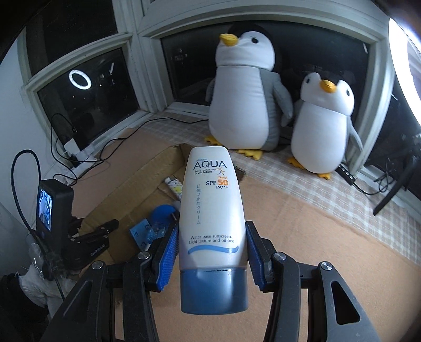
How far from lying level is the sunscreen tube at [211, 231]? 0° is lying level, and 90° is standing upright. 8°.
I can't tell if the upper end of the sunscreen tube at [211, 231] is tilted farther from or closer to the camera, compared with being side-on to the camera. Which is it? Farther.
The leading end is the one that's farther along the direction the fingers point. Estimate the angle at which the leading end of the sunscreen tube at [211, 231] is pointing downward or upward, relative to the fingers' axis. 42° up.
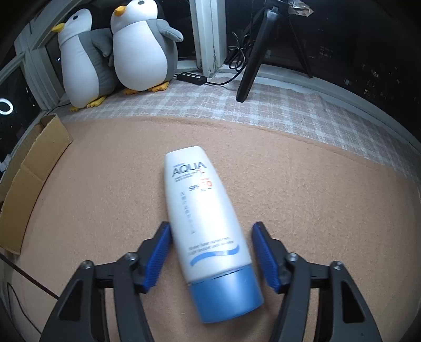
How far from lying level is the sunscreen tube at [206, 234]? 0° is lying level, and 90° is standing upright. 2°.
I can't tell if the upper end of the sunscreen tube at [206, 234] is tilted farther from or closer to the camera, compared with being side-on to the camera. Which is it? Farther.
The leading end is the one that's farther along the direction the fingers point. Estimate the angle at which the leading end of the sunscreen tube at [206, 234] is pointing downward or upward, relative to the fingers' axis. 41° up.
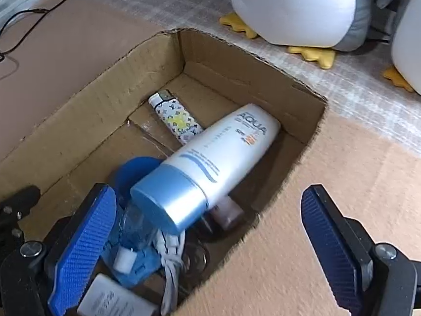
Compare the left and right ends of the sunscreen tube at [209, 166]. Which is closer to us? Left.
